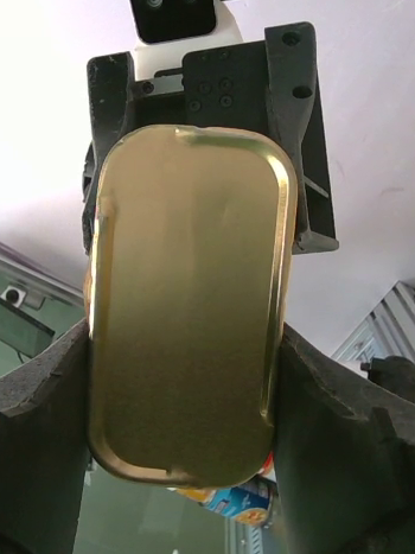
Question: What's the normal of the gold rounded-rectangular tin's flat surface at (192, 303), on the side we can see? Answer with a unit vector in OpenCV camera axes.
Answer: x=0.00, y=0.06, z=-1.00

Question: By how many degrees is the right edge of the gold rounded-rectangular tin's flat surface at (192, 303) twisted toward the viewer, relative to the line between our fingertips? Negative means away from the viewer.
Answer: 3

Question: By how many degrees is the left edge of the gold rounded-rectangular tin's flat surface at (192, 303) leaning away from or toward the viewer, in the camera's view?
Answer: 2° away.

